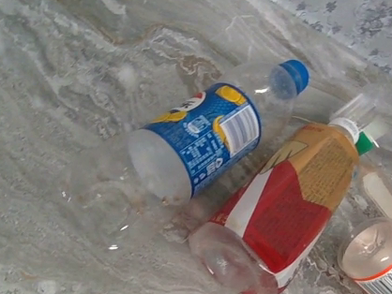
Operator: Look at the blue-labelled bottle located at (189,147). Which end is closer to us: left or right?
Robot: Left.
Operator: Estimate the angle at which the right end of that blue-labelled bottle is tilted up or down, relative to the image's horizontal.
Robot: 35 deg up.
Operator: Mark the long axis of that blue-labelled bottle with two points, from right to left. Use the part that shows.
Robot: (305,67) and (78,225)
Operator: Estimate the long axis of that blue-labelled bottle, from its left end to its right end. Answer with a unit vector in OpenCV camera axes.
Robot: x=0.64, y=-0.45, z=0.62
